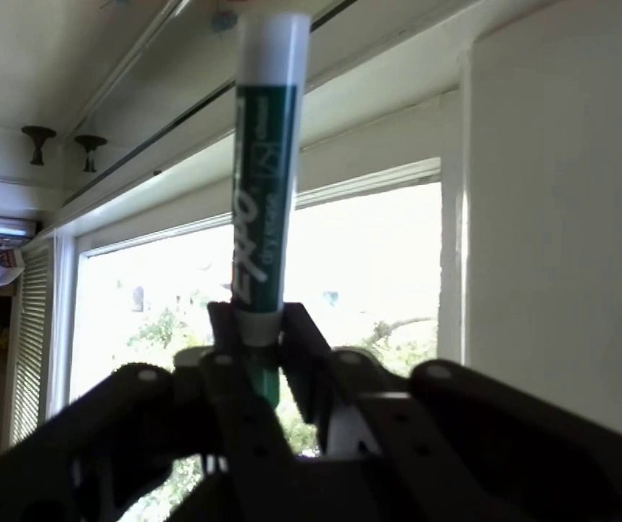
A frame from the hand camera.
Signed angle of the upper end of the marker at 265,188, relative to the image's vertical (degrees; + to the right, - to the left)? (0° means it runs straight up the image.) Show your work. Ends: upper 279,12; lower 252,348
Result: 5
